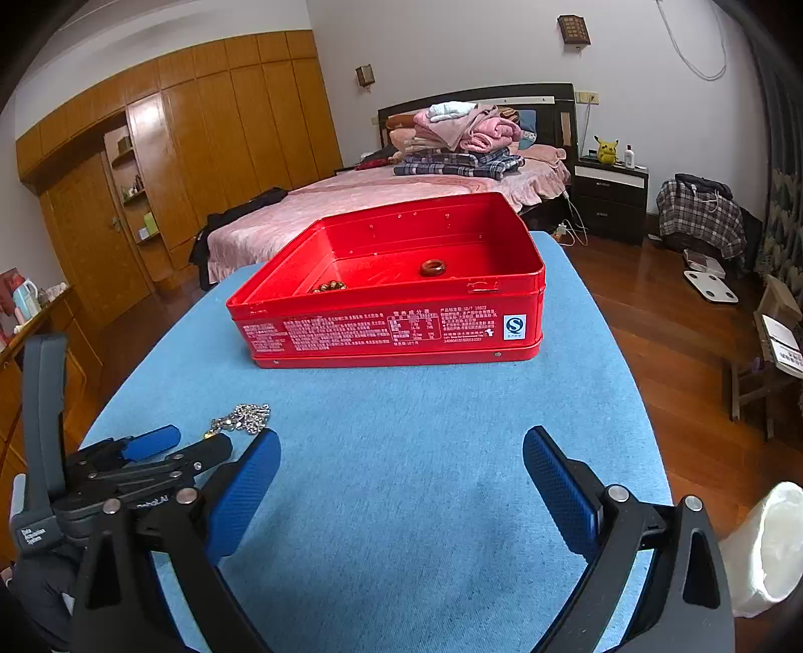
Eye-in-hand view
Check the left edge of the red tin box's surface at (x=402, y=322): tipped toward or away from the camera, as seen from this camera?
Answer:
Away
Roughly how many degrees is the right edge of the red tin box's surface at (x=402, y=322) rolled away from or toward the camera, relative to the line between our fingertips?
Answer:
Toward by 9 degrees
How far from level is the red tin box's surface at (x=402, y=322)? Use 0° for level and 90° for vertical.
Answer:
90 degrees
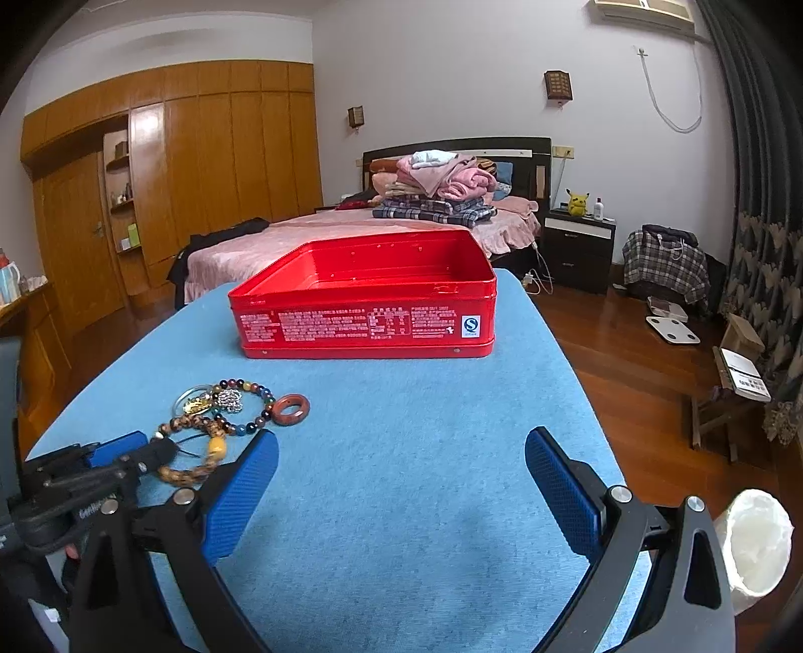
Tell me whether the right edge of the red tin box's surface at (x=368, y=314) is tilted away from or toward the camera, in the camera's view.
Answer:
Toward
